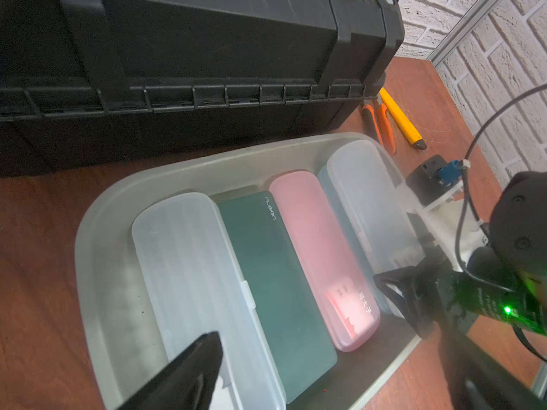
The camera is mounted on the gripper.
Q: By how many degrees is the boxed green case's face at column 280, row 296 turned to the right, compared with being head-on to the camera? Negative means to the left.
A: 20
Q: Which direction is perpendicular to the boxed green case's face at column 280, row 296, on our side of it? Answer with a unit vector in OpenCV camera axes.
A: x=0.32, y=-0.40, z=-0.86
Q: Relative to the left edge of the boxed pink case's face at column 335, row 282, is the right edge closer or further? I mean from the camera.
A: further
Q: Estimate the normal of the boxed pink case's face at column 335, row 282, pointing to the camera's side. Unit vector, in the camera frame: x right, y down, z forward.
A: x=0.19, y=-0.38, z=-0.90
